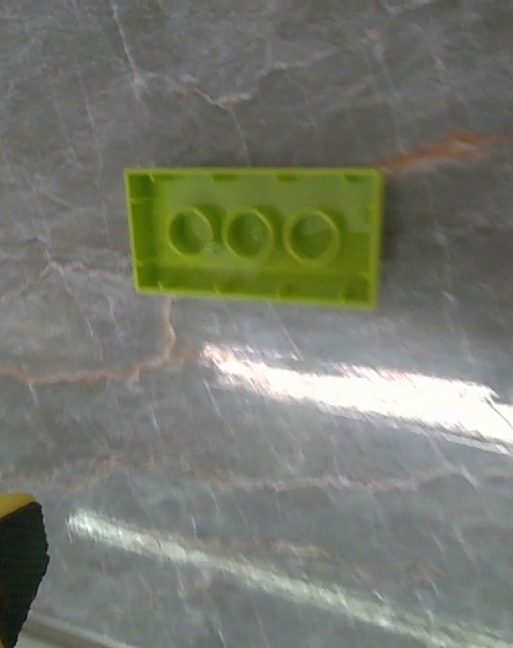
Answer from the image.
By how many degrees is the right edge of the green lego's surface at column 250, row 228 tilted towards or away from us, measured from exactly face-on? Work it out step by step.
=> Normal (right, down, forward): (-0.36, 0.31, -0.88)
Result: towards us by 22 degrees
